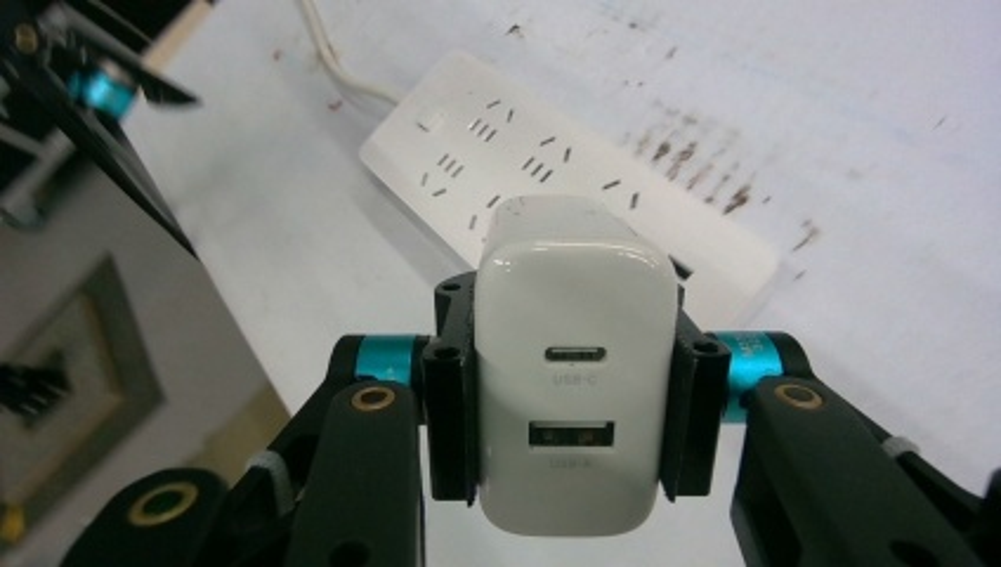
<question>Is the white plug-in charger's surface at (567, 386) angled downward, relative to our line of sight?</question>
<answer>Yes</answer>
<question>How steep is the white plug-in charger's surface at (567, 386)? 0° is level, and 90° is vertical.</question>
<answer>40 deg</answer>
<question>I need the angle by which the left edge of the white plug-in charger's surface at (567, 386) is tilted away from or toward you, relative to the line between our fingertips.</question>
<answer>2 deg away</answer>
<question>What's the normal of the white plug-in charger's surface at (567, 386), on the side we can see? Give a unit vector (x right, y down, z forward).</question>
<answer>(-0.03, 0.26, -0.97)</answer>
